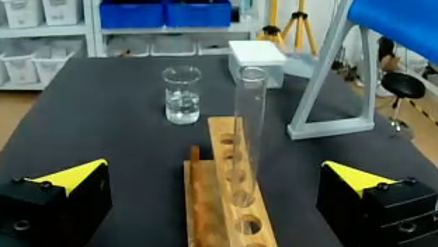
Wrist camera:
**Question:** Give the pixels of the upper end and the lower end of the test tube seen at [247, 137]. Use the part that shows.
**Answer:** [254, 66] and [239, 206]

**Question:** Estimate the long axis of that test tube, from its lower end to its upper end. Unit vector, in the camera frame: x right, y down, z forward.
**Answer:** [0.03, -0.83, -0.56]

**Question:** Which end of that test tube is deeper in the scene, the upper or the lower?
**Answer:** the lower end

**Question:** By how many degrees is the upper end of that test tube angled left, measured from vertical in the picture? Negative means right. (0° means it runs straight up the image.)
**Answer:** -6

